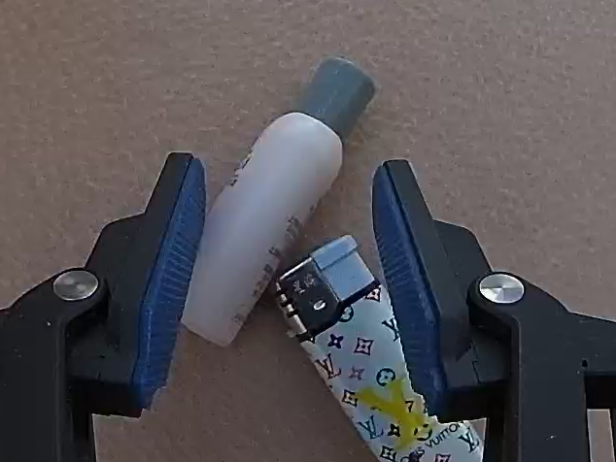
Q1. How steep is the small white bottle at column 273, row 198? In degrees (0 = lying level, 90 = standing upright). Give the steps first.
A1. Ends: lower column 189, row 330; upper column 353, row 63
Axis, upper to lower (right, down, forward): (-0.48, 0.85, -0.22)
Up: (0.14, -0.12, -0.98)
Result: 3 degrees

